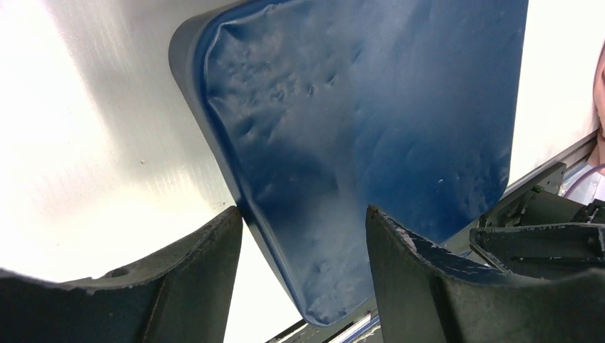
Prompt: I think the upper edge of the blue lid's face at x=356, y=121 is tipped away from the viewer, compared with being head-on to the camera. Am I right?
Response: no

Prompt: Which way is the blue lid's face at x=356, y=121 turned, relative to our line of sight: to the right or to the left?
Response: right

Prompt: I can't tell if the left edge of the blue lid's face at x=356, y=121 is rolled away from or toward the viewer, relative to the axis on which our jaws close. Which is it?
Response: toward

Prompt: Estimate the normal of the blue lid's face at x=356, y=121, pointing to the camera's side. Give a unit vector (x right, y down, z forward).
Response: (0.47, 0.34, -0.82)

